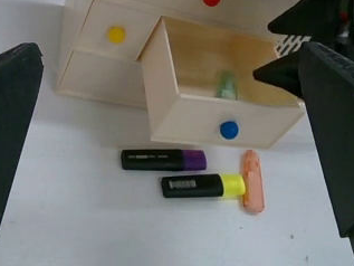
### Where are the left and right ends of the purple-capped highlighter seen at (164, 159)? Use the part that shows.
(120, 159) and (207, 160)

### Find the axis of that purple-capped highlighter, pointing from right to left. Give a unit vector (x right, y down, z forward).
x=-0.92, y=-0.03, z=-0.40

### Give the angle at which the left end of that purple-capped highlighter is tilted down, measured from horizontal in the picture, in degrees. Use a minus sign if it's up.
-1

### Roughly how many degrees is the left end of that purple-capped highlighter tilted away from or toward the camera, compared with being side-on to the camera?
Toward by 22 degrees

